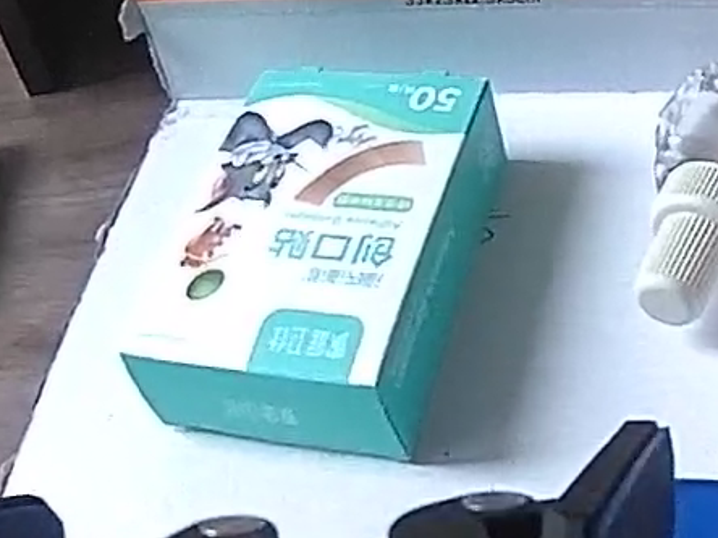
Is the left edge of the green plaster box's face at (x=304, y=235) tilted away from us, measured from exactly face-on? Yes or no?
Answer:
Yes
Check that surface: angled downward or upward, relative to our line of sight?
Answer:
Upward
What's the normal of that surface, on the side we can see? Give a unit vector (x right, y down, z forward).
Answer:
x=-0.27, y=-0.64, z=-0.72
